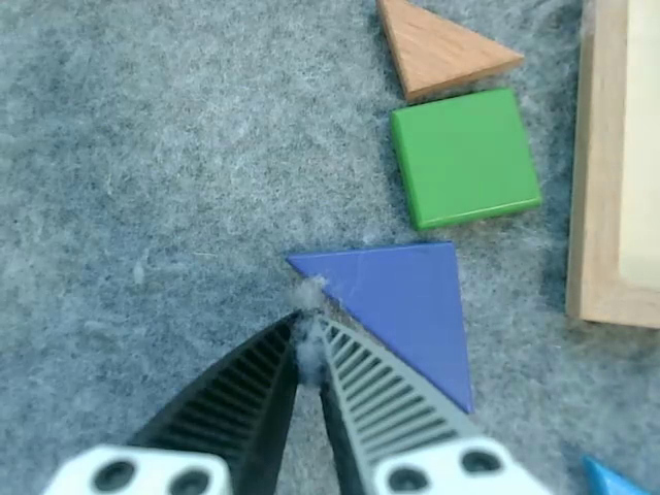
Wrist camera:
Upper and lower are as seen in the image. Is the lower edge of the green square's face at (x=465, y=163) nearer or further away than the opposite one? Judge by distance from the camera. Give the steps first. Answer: Normal (right, down, forward): [-0.04, -0.13, -0.99]
Result: nearer
